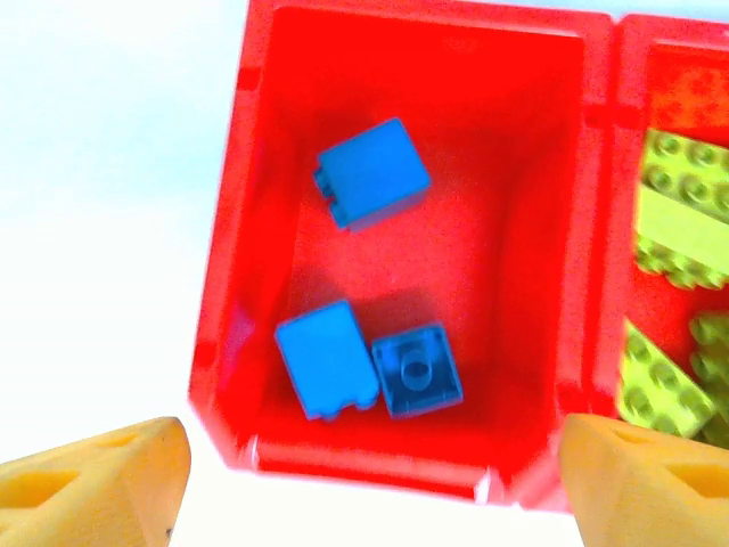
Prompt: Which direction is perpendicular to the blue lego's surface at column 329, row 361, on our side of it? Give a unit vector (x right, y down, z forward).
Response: (-0.01, -0.06, -1.00)

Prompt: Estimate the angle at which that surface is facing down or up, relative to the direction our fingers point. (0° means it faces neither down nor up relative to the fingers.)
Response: 29 degrees up

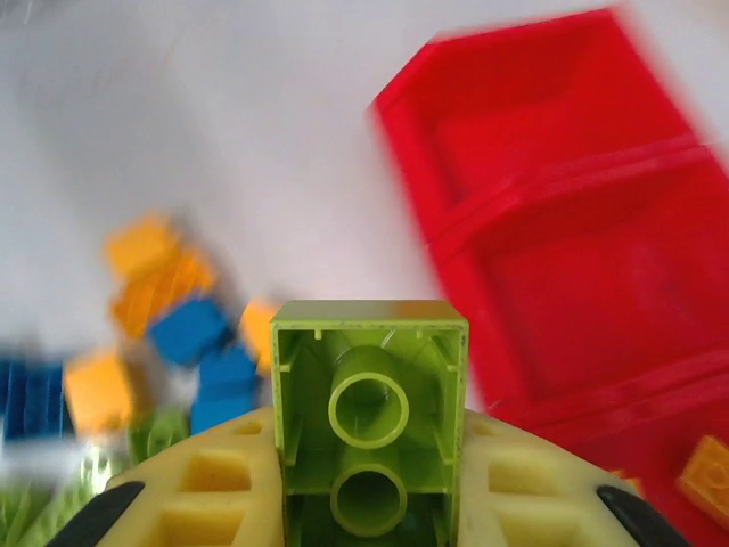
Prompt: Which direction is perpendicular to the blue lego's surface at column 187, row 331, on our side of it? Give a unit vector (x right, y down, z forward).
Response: (0.03, -0.39, -0.92)

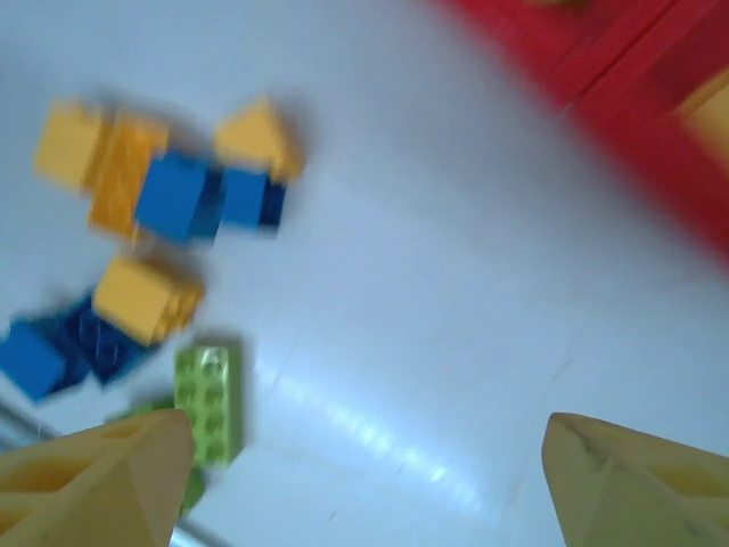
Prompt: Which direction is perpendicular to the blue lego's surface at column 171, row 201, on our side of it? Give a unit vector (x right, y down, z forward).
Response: (-0.14, 0.04, -0.99)

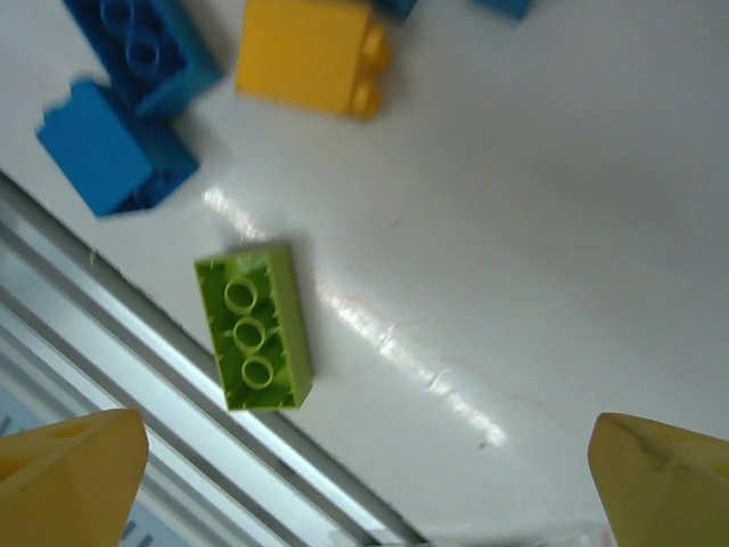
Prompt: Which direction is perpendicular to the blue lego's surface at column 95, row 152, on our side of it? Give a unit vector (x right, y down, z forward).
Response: (-0.16, 0.21, -0.96)

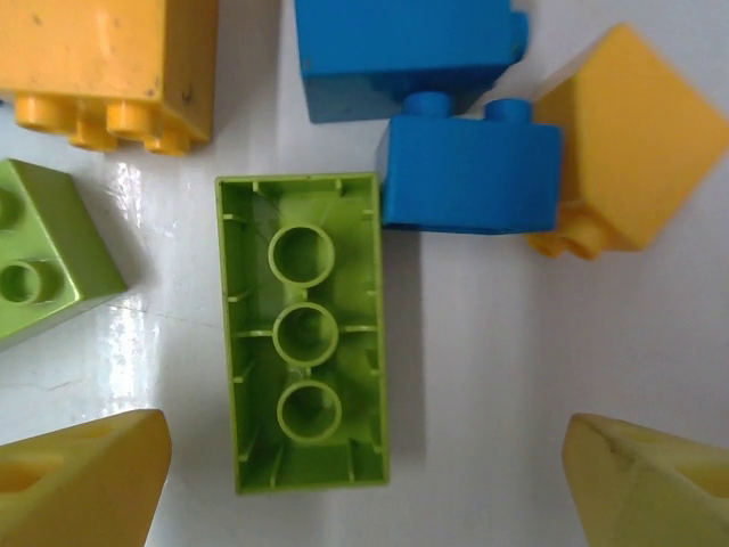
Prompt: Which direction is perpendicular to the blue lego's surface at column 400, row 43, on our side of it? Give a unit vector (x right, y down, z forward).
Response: (0.07, 0.05, -1.00)

